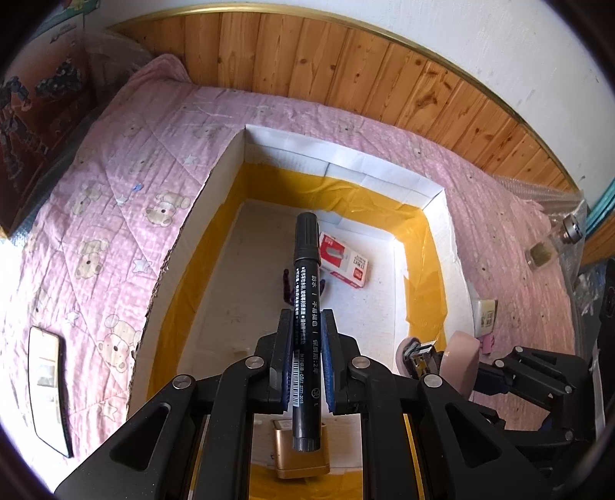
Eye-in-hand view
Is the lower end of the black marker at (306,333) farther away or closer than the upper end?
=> closer
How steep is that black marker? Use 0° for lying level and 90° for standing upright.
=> 2 degrees
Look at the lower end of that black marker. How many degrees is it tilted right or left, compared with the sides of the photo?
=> 0 degrees
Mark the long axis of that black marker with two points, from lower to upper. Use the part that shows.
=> (306,451) and (306,212)
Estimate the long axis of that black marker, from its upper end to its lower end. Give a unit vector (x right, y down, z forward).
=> x=0.01, y=0.87, z=-0.50
